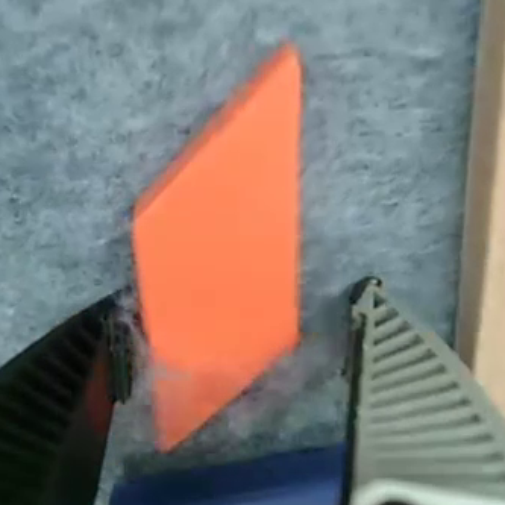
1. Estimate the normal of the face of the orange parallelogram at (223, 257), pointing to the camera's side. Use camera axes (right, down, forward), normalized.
[0.11, 0.56, -0.82]
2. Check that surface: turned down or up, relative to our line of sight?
down
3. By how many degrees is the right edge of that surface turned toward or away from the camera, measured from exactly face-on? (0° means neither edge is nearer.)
away by 5 degrees
